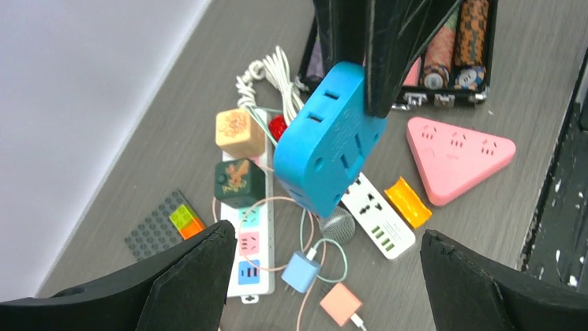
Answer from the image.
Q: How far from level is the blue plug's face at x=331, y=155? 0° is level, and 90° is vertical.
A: 82°
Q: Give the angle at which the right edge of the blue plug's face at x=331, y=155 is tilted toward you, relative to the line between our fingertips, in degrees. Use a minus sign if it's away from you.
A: -53
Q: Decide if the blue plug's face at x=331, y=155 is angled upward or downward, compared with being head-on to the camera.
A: down
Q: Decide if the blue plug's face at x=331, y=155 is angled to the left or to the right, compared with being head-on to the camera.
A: right
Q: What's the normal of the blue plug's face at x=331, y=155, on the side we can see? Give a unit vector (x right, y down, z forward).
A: (0.74, 0.35, -0.58)
